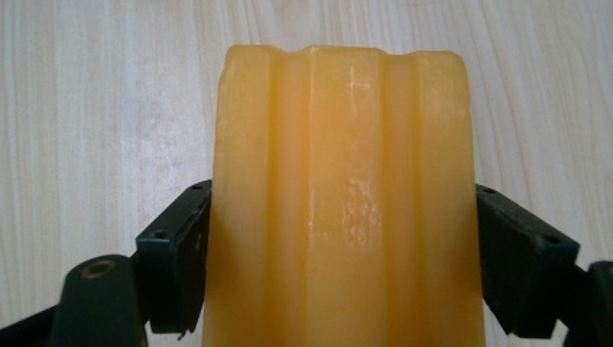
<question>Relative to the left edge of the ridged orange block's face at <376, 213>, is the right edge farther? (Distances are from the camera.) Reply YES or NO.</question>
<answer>YES</answer>
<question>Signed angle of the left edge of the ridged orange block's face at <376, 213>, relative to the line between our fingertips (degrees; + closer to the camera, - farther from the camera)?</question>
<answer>5</answer>
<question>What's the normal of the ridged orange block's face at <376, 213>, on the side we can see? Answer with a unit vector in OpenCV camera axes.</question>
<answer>x=0.10, y=-0.14, z=-0.99</answer>
